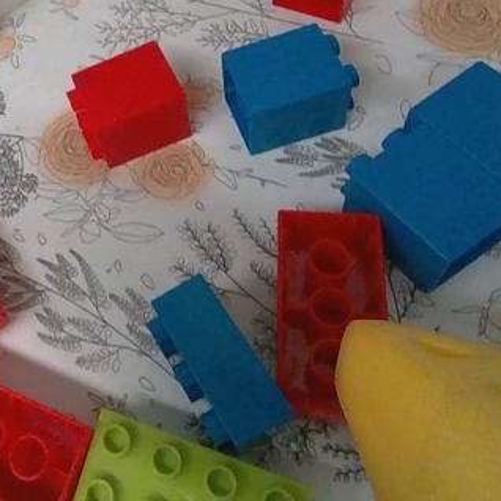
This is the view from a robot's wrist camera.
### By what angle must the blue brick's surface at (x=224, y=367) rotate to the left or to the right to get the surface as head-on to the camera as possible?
Turn it right by 3°.

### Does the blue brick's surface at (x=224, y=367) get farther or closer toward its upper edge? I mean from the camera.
Farther.

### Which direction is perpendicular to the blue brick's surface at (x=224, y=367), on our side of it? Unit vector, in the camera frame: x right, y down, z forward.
(-0.01, -0.35, -0.94)

